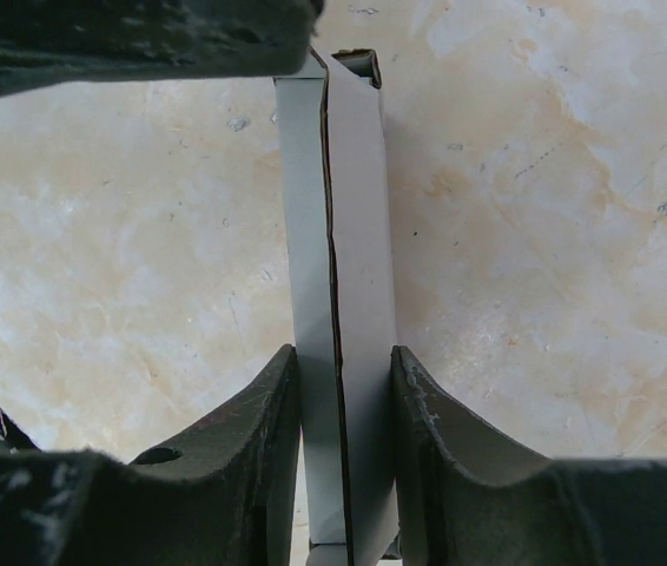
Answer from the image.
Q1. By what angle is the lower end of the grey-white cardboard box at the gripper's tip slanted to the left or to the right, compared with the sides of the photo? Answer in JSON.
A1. {"direction": "right", "degrees": 3}

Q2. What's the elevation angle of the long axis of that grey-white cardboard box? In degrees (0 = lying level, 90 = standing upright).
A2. 1°

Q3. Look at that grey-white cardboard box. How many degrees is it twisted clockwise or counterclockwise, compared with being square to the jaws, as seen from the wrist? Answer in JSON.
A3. {"direction": "CCW", "degrees": 4}

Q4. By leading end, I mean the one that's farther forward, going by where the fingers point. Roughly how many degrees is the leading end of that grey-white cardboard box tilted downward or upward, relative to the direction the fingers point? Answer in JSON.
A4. {"direction": "up", "degrees": 47}

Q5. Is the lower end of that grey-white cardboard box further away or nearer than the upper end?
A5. further away

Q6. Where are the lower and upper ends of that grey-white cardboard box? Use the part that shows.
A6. (356, 565) and (327, 49)

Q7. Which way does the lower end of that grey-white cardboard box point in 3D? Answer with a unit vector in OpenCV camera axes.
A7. [0.06, 0.99, 0.11]

